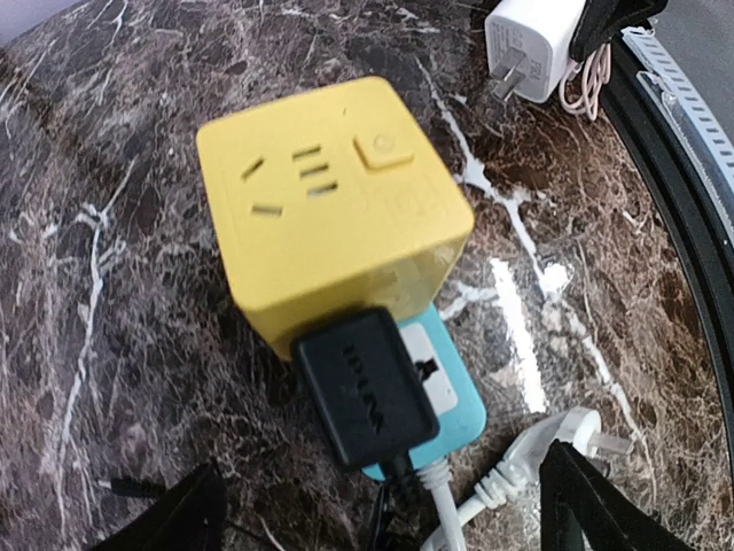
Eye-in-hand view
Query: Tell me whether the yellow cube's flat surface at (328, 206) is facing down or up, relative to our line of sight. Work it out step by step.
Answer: Normal (right, down, forward): x=0.03, y=-0.36, z=-0.93
Result: Up.
